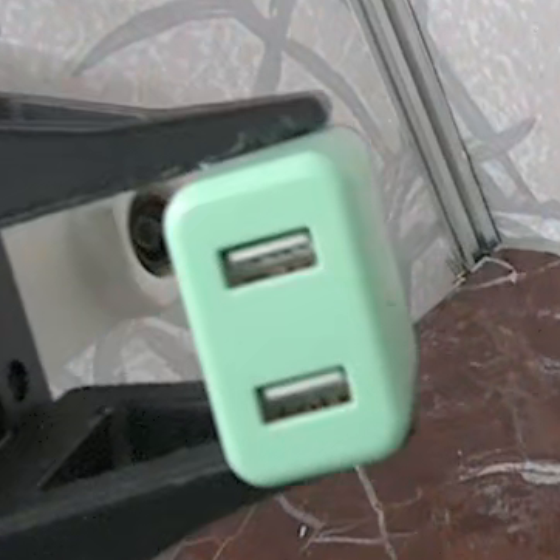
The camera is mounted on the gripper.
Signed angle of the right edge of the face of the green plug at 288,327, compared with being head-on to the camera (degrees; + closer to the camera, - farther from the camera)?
7
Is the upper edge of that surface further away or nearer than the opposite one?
Nearer.
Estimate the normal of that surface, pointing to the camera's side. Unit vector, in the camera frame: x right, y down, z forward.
x=-0.13, y=0.26, z=-0.96
